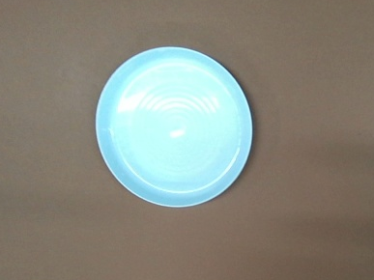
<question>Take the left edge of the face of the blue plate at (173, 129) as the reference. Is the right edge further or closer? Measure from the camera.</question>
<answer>Closer.</answer>
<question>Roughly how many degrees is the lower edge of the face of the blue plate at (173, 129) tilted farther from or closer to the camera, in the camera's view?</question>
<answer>Farther from the camera by 3 degrees.</answer>
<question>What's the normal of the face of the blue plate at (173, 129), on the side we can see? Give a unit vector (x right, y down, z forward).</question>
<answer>(-0.19, 0.07, -0.98)</answer>
